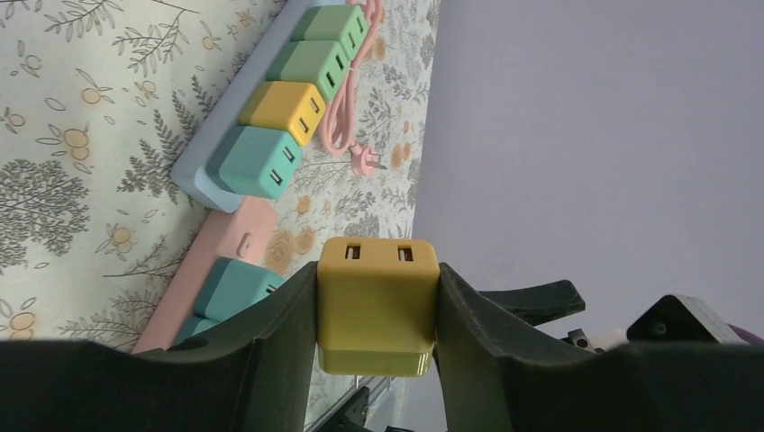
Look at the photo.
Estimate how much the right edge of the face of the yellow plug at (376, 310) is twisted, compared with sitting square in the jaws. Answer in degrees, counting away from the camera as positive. 1
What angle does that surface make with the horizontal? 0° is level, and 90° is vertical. 64 deg
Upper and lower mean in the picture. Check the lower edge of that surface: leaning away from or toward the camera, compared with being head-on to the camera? away
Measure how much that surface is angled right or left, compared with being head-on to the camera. 0 deg
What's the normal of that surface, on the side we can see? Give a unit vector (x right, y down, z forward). (0.01, 0.30, -0.95)
